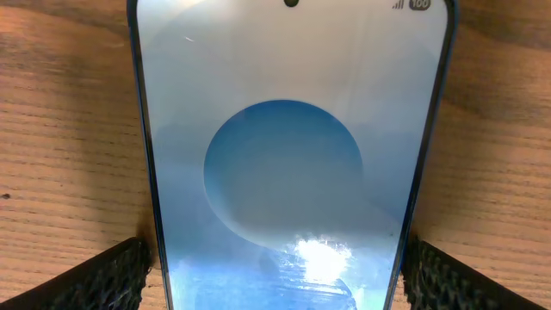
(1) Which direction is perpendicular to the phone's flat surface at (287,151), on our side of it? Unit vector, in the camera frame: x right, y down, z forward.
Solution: (-0.01, 0.33, -0.94)
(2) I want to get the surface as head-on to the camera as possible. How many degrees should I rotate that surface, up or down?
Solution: Turn it 18° up
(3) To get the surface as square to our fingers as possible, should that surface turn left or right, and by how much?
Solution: 0°
